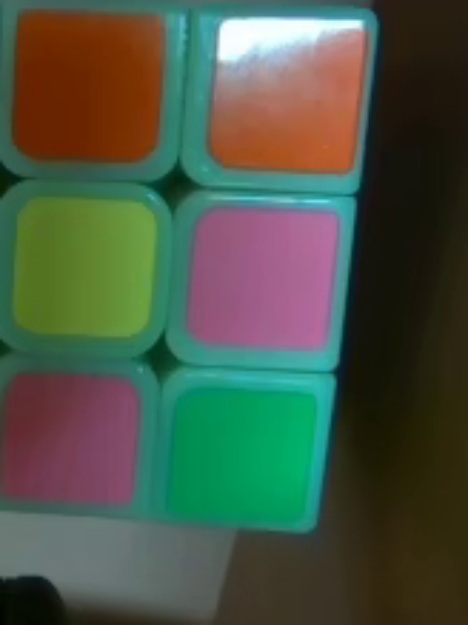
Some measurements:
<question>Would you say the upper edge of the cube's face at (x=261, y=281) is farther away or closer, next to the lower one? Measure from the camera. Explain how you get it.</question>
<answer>Normal (right, down, forward): [0.18, 0.22, -0.96]
Result: closer</answer>
